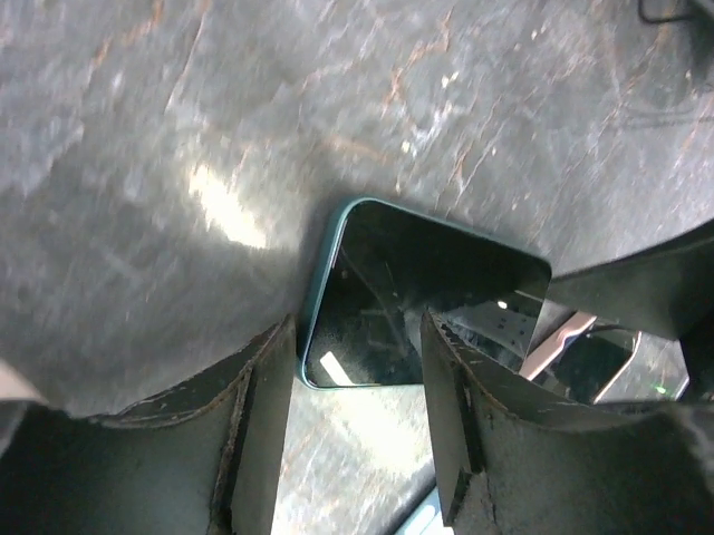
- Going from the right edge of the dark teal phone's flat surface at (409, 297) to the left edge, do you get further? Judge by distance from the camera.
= no
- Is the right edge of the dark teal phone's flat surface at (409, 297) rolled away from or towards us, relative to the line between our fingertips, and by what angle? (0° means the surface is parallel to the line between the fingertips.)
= 36° away
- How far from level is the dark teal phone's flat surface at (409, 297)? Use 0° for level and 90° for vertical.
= 1°
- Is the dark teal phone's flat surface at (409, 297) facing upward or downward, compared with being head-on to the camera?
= down
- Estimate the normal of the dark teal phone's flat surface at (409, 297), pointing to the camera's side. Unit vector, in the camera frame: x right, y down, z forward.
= x=0.57, y=0.24, z=-0.79
